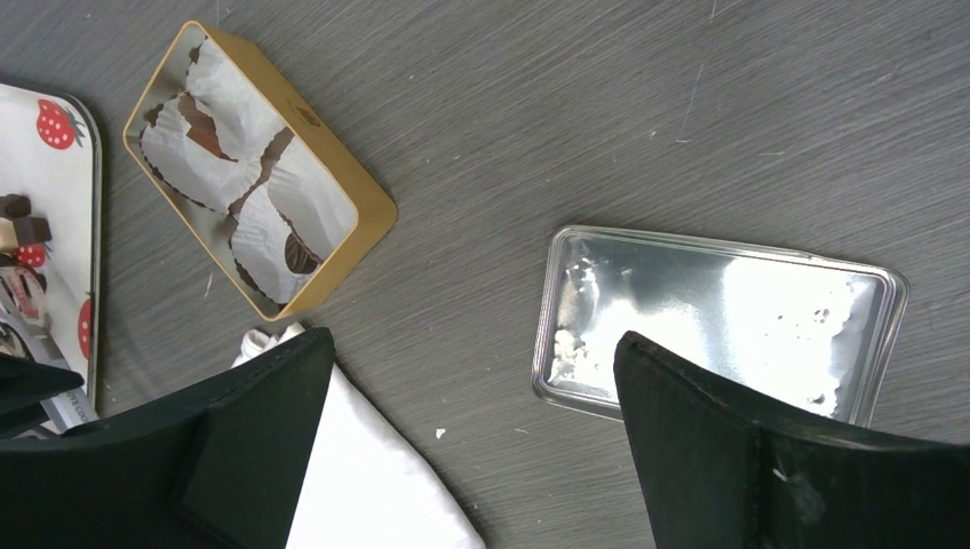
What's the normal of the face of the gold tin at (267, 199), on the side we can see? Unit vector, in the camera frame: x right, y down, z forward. [-0.25, 0.10, -0.96]
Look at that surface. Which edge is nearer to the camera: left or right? the right edge
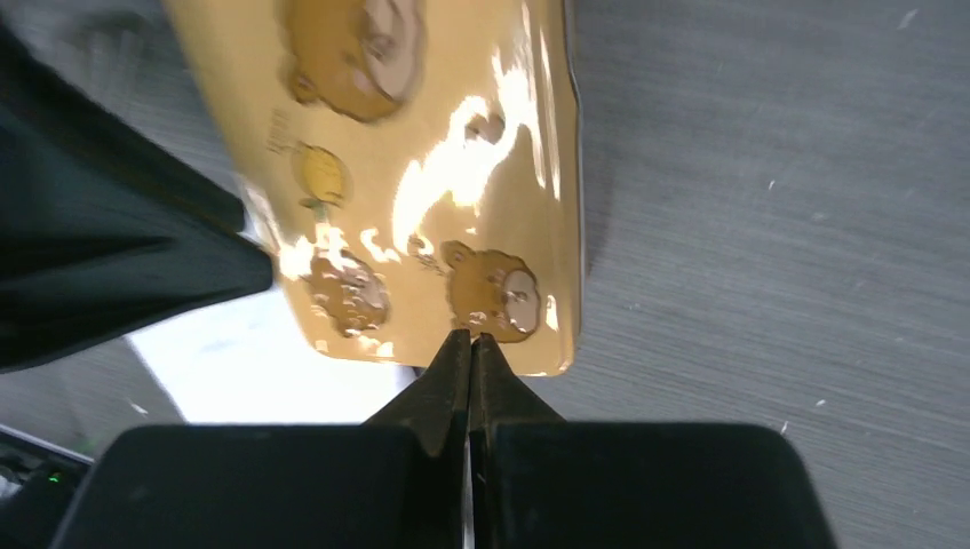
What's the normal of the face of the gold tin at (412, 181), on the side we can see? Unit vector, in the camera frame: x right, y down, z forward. [-0.28, 0.50, -0.82]
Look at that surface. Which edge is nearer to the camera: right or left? the right edge
